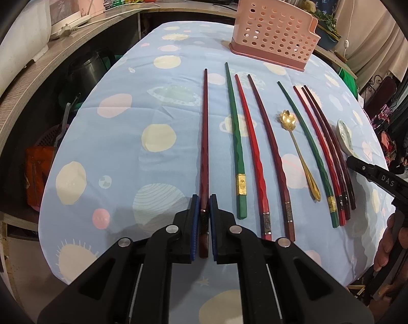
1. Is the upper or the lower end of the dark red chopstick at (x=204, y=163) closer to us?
the lower end
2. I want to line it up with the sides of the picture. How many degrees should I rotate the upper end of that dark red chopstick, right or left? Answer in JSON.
{"turn": "left", "degrees": 1}
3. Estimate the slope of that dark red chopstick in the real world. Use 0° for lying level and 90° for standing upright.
1°
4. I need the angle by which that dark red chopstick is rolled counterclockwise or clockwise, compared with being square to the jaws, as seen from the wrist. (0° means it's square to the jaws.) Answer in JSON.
{"direction": "clockwise", "degrees": 1}
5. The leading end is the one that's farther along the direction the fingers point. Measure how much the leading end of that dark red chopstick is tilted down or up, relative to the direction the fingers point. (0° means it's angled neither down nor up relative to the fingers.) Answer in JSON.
{"direction": "up", "degrees": 47}
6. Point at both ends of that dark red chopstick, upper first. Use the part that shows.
(x=205, y=68) and (x=203, y=258)
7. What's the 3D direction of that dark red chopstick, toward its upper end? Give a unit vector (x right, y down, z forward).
x=0.01, y=-0.90, z=0.45
